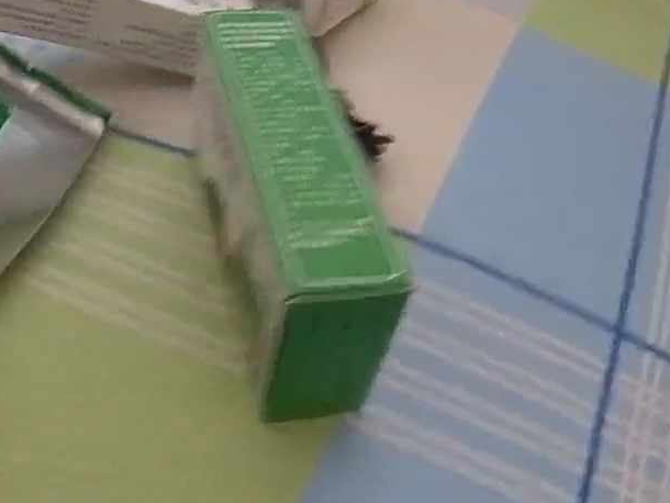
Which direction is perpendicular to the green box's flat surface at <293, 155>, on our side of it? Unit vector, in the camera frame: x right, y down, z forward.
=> (0.15, -0.65, -0.75)
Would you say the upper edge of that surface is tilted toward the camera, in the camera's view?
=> no
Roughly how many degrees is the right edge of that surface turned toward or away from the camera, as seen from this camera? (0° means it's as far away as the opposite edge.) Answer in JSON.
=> {"direction": "away", "degrees": 9}
